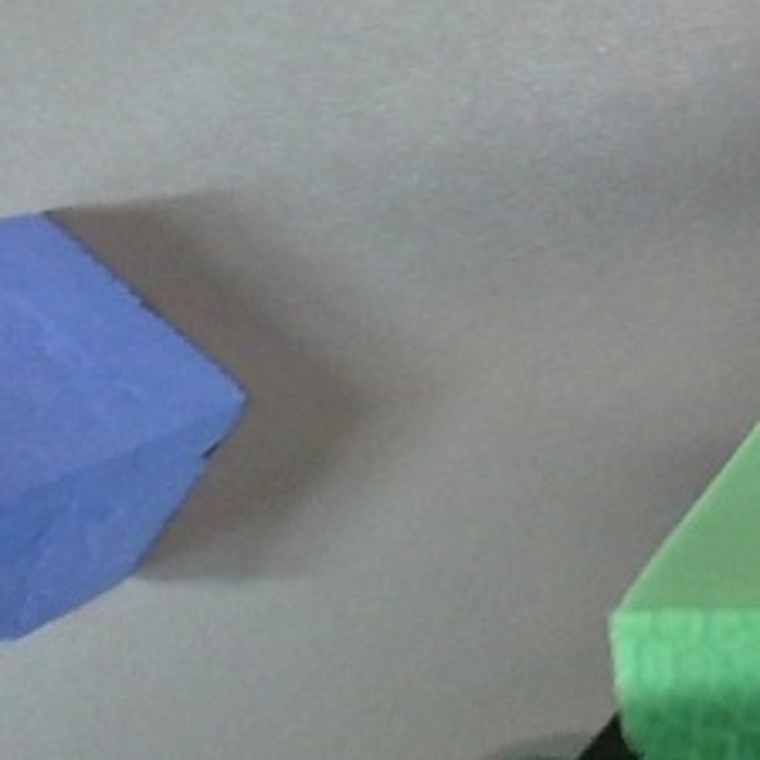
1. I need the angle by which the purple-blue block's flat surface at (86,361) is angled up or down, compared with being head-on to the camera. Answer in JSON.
{"direction": "up", "degrees": 45}
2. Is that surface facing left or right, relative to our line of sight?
right
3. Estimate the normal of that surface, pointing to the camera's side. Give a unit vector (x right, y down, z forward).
x=0.39, y=-0.66, z=-0.64
